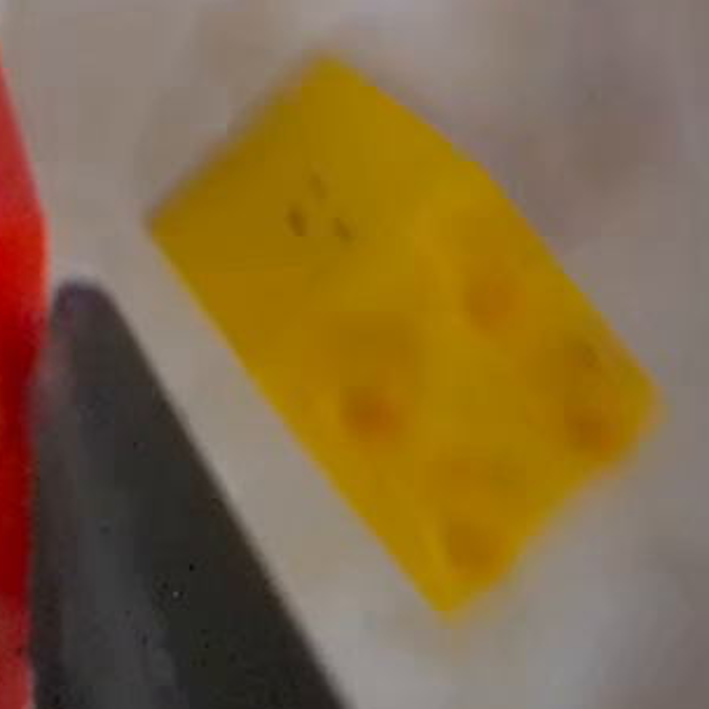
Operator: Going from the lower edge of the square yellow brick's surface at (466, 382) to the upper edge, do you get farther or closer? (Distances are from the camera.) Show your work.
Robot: Normal (right, down, forward): [0.43, 0.33, -0.84]
Result: Closer
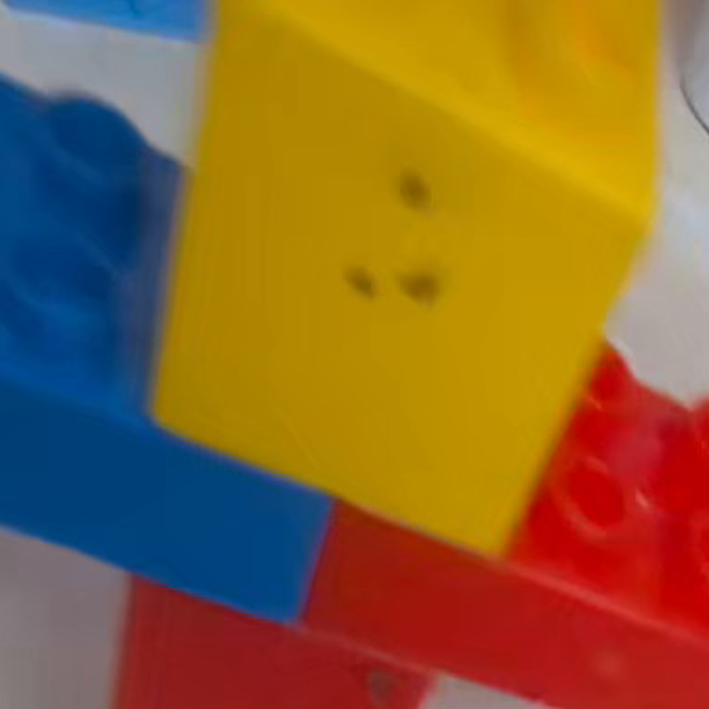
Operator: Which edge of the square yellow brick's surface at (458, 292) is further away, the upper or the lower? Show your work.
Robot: Normal (right, down, forward): [-0.20, 0.63, -0.75]
Result: Lower
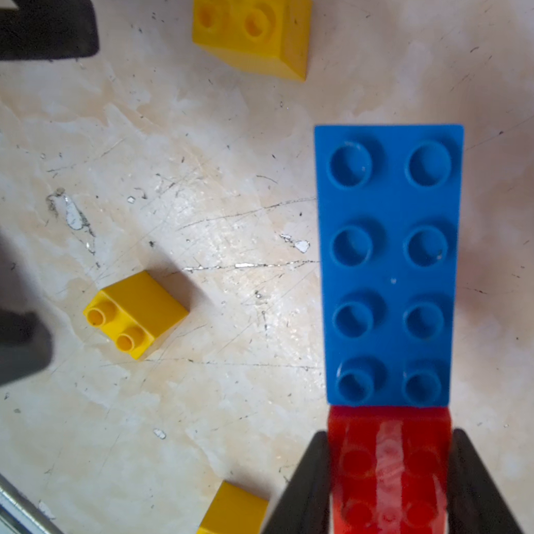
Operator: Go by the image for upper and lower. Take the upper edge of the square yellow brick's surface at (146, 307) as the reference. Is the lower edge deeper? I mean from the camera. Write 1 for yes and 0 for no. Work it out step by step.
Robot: Normal (right, down, forward): [0.62, -0.66, -0.43]
Result: 0
